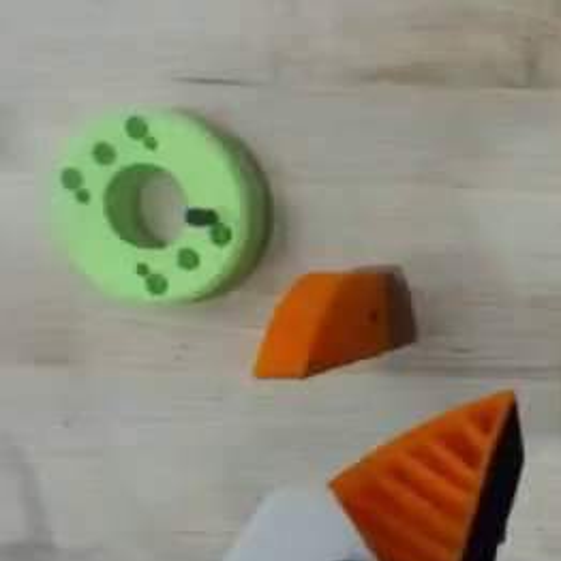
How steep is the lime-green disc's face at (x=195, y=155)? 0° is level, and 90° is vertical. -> 0 degrees.
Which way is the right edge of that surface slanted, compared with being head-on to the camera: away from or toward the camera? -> Toward.
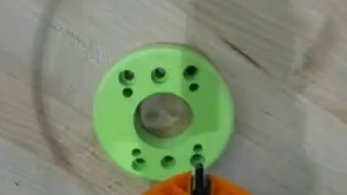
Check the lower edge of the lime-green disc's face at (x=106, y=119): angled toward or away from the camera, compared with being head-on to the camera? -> Away.
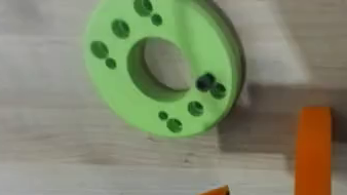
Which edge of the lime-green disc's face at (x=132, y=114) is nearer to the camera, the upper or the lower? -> Upper.
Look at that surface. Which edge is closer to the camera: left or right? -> Right.
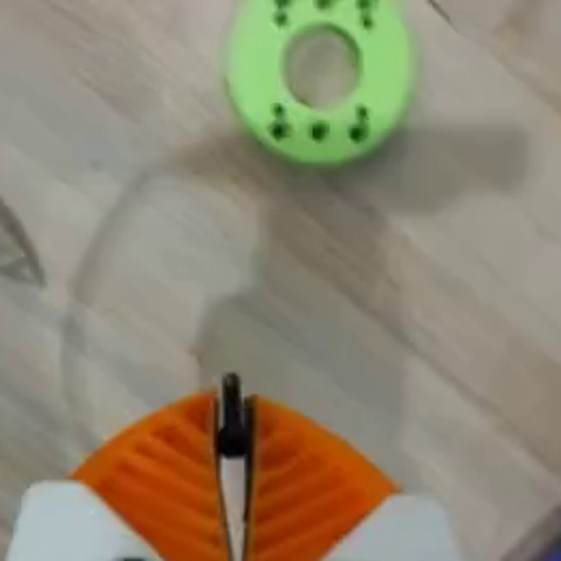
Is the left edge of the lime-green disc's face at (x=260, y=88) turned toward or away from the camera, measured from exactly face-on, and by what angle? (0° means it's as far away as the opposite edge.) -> 3 degrees toward.
